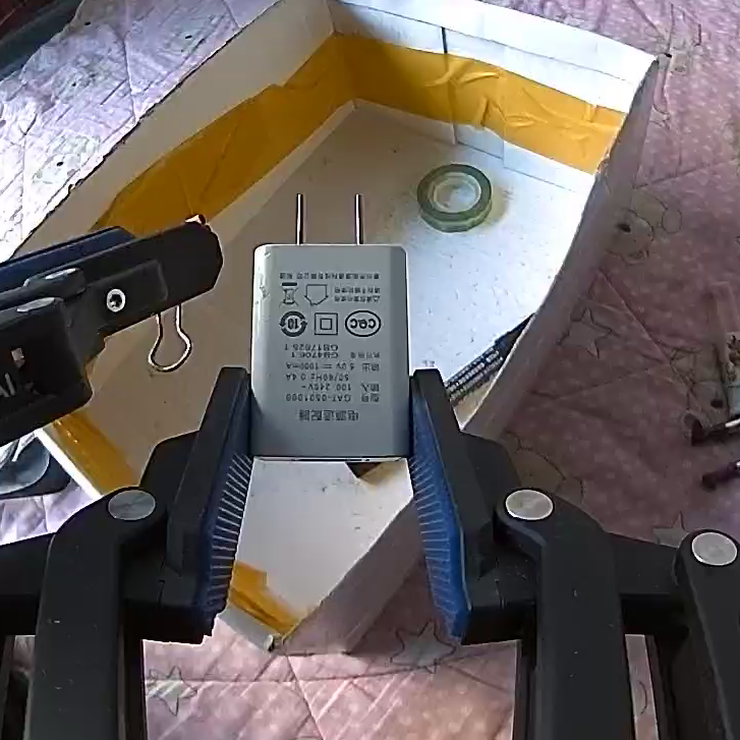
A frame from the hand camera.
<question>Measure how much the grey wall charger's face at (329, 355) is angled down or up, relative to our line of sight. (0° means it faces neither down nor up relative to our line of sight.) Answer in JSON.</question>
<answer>{"direction": "up", "degrees": 9}</answer>
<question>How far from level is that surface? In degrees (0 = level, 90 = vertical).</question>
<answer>20°</answer>
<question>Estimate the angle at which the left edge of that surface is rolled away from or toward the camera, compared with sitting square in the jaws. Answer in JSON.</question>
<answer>{"direction": "away", "degrees": 1}</answer>
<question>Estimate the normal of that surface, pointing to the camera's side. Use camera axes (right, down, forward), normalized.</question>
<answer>x=0.05, y=-0.14, z=-0.99</answer>
